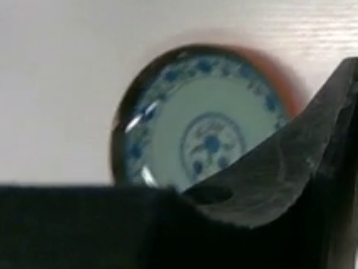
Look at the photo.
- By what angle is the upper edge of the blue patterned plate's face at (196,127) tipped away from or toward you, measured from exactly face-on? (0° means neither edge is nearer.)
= Toward by 7 degrees
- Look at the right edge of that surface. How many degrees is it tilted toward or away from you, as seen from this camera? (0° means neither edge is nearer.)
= Toward by 35 degrees
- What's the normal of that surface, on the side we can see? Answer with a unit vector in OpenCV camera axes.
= x=-0.59, y=0.11, z=-0.80
